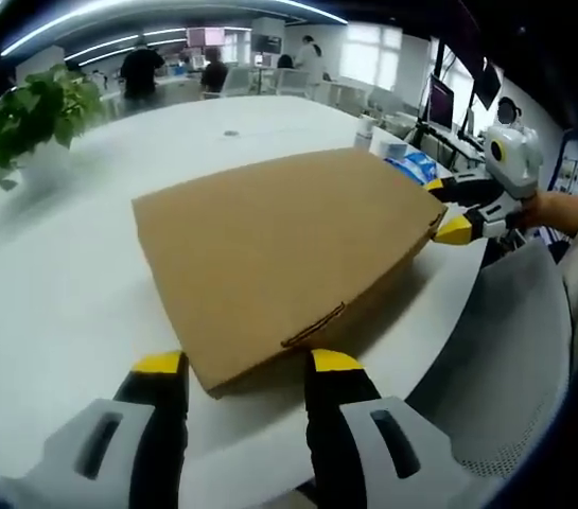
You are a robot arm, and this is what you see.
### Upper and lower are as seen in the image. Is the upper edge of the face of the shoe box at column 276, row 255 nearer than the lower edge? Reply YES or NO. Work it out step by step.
Normal (right, down, forward): (0.16, -0.65, -0.74)
Result: NO

